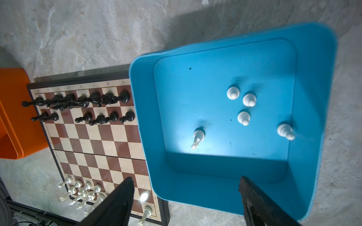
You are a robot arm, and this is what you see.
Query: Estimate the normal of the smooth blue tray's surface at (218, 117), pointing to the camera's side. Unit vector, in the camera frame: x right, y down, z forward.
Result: (-0.31, 0.28, -0.91)
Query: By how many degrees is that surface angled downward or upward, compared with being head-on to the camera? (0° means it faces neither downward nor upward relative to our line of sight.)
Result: Down by 18 degrees
